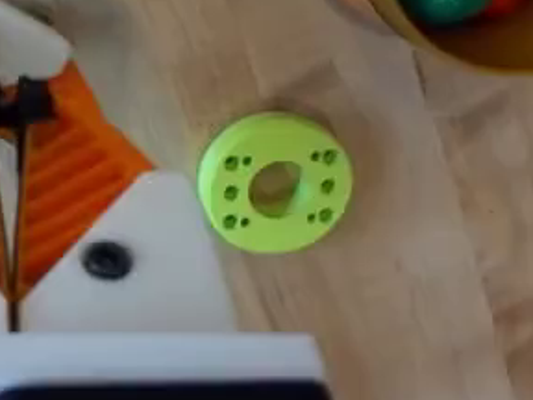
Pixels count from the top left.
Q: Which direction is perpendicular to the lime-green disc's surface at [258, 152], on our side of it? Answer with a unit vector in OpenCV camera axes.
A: [0.36, 0.39, -0.85]
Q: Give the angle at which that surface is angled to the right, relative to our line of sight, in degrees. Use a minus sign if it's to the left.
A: 22
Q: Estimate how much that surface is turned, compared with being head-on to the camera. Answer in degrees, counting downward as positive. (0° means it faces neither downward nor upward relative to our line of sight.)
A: 21
